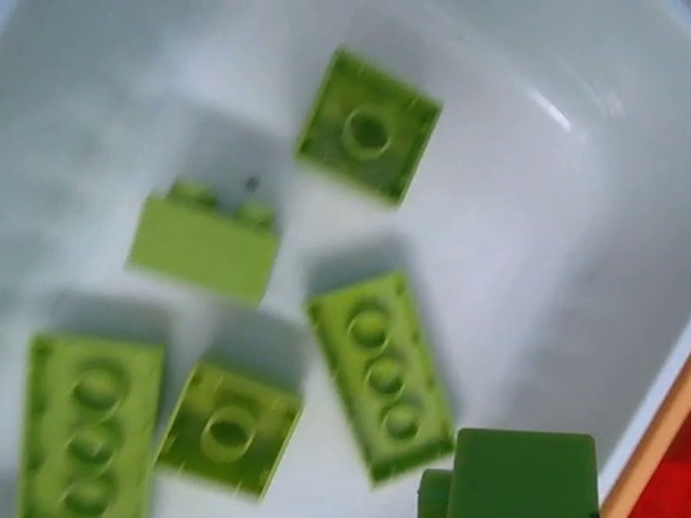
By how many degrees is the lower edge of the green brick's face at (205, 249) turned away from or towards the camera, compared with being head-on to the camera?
1 degree away

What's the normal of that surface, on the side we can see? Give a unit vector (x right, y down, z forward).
(0.04, 0.02, -1.00)

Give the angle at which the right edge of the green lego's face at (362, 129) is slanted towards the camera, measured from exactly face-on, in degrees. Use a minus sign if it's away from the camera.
-6

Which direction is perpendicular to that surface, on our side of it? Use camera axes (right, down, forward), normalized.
(0.07, 0.03, -1.00)

